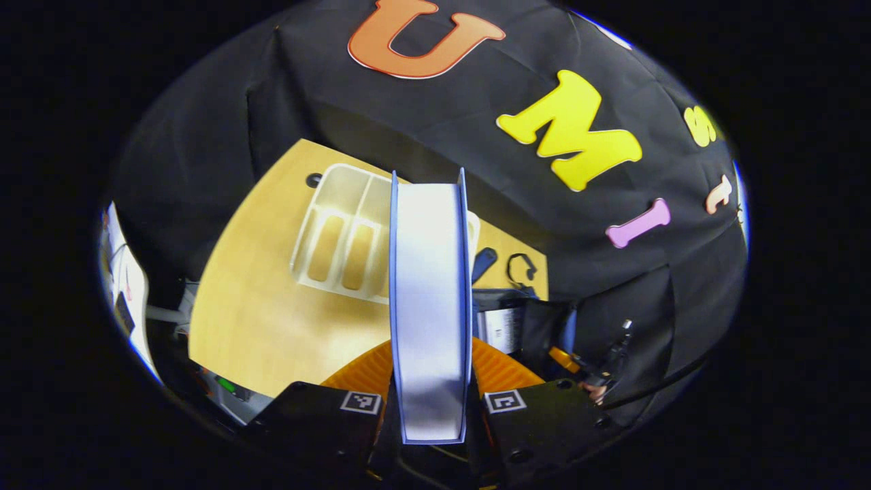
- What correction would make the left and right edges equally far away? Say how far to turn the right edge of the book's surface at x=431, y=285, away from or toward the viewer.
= turn it 2° toward the viewer
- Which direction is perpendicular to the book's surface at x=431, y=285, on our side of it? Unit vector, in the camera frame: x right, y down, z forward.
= [0.06, -0.21, -0.98]
